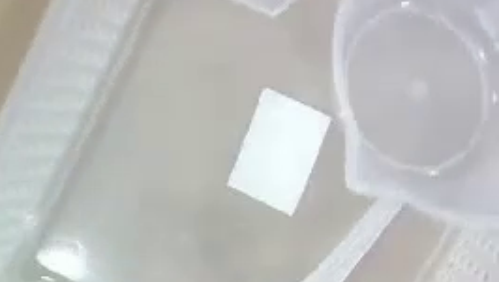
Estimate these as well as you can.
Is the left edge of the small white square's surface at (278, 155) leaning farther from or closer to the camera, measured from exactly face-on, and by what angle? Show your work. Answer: Normal (right, down, forward): x=-0.06, y=0.03, z=-1.00
Result: Farther by 1 degree.
